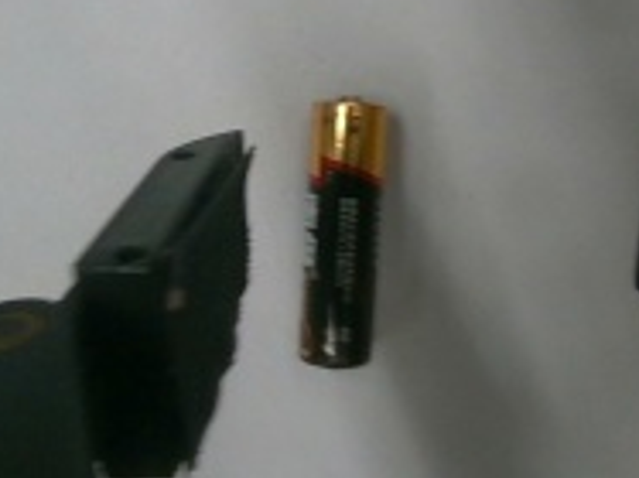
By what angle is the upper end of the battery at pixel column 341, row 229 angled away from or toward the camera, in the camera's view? 6° toward
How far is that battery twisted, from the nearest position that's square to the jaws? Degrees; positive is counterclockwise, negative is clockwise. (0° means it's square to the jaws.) -3
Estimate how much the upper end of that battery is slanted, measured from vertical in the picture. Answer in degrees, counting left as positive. -4
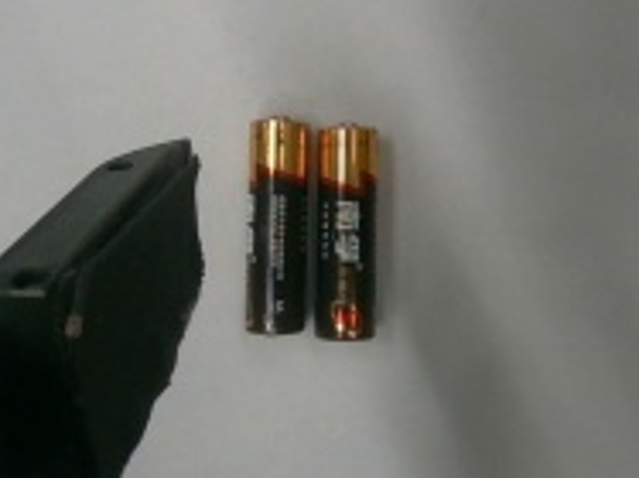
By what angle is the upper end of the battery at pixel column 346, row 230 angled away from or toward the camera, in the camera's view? 0°
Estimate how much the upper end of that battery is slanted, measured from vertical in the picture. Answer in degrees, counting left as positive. -2
